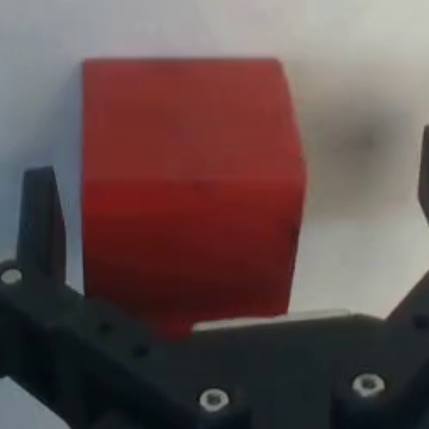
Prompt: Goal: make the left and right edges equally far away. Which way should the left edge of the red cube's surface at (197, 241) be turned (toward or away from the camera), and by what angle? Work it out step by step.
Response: Normal (right, down, forward): (0.10, 0.61, -0.79)
Result: turn it 7° away from the camera

